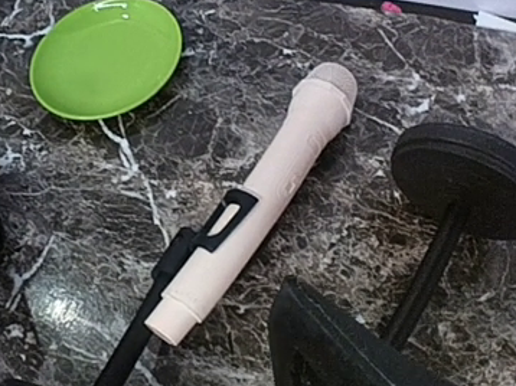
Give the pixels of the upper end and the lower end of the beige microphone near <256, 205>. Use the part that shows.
<341, 65> and <158, 335>

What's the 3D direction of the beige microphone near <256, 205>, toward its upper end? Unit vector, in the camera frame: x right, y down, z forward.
[0.52, -0.76, 0.40]

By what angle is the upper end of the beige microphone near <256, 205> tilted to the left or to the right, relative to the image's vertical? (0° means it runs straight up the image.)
34 degrees to the right

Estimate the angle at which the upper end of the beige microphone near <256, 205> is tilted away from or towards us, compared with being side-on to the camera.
25 degrees away from us

